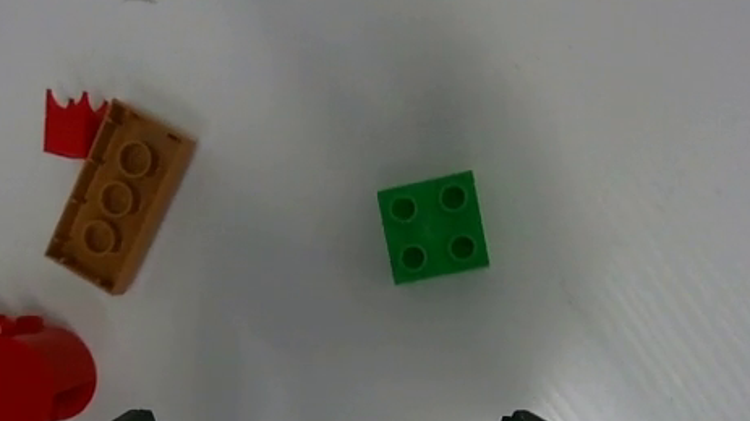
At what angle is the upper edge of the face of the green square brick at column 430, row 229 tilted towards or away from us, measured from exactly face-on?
away from us by 3°
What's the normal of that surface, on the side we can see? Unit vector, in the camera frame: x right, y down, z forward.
x=-0.09, y=-0.08, z=-0.99
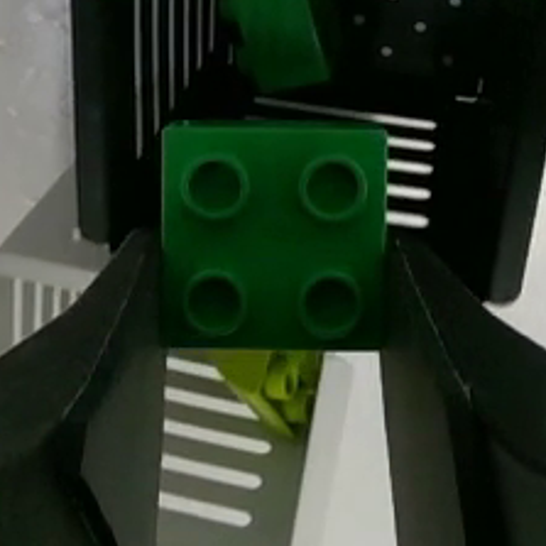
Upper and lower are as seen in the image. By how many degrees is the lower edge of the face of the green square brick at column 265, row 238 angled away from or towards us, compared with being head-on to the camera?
away from us by 9°
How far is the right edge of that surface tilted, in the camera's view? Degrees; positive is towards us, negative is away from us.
5
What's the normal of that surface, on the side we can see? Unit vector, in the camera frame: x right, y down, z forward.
x=-0.07, y=0.19, z=-0.98
